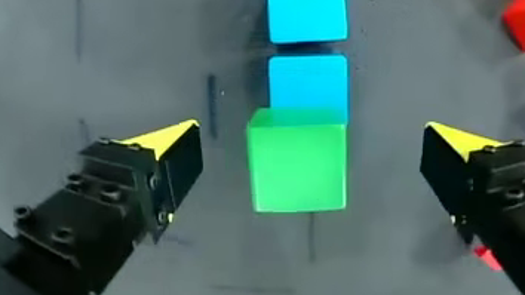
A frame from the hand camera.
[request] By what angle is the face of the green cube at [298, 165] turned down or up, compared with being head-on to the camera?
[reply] 22 deg down.
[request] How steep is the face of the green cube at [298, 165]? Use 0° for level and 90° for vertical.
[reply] 2 deg.
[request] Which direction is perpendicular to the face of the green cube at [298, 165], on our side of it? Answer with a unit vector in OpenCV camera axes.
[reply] [-0.07, 0.33, -0.94]
